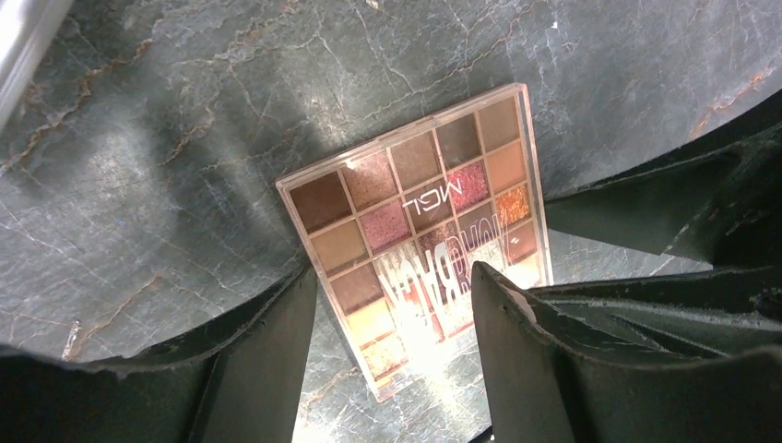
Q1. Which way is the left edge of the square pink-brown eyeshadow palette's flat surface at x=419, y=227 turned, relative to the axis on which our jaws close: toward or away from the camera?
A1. Toward.

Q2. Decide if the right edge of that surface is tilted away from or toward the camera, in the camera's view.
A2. Away.

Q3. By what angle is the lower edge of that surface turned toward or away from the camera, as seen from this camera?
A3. 21 degrees away.

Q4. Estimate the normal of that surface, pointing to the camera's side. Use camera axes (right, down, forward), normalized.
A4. (0.32, 0.32, -0.89)

